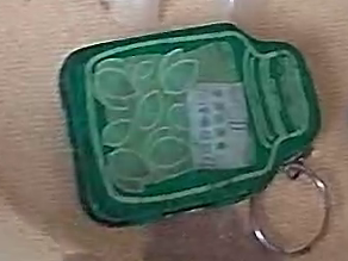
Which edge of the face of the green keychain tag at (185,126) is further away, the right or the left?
The right edge
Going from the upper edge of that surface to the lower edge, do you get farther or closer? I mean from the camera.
Closer
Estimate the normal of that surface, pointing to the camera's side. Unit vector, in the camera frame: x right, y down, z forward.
(0.30, -0.22, -0.93)
